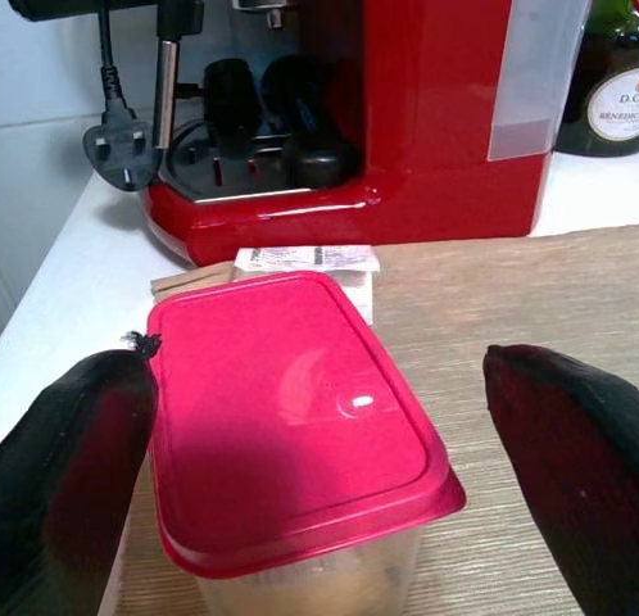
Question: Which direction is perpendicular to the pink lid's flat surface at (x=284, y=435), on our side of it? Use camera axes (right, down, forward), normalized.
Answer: x=-0.01, y=-0.81, z=-0.59

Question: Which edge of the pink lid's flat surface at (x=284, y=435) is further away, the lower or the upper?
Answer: upper

